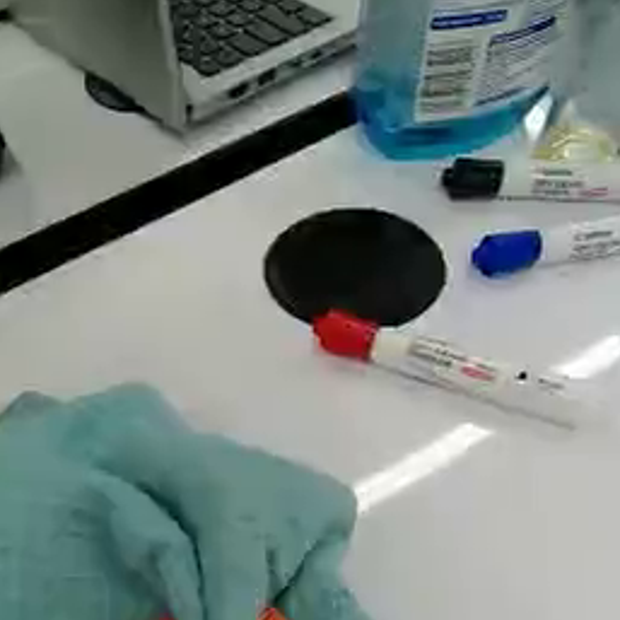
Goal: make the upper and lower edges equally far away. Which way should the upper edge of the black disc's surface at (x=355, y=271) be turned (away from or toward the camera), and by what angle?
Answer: turn it 50 deg toward the camera
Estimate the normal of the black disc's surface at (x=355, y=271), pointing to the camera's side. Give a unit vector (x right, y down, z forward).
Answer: x=0.05, y=-0.72, z=-0.69
